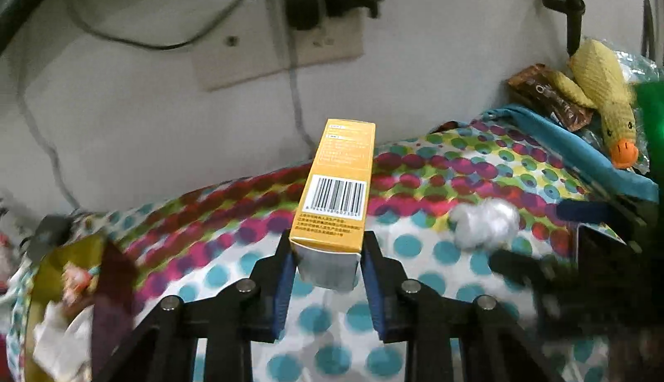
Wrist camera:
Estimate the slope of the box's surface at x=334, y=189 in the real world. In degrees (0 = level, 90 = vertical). 10°.
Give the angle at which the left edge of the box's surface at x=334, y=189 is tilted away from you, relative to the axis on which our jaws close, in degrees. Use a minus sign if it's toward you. 1
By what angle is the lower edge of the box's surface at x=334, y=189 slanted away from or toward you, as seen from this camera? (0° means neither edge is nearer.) Toward me by 40°.
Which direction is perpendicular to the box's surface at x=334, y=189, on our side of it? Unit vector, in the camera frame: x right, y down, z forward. x=0.01, y=-0.63, z=-0.77
